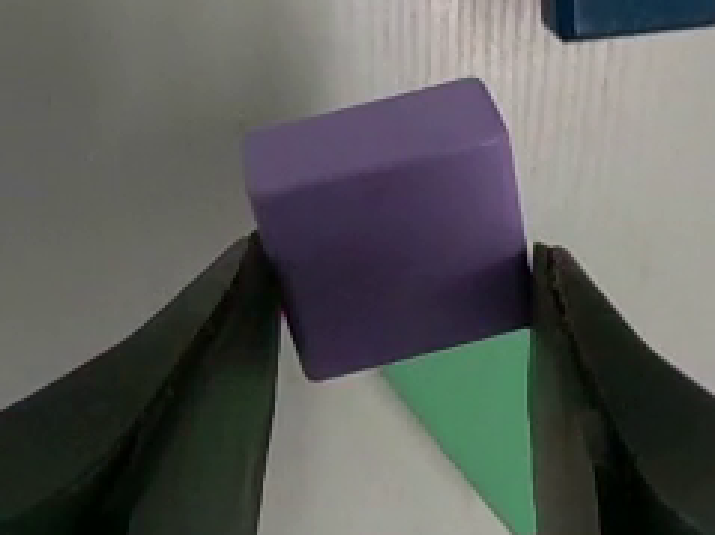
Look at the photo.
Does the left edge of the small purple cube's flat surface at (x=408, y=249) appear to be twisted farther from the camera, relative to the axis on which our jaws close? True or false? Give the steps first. Normal (right, down, forward): (0.14, 0.58, -0.80)
Line between the fingertips: (1.00, 0.01, -0.08)
Result: false
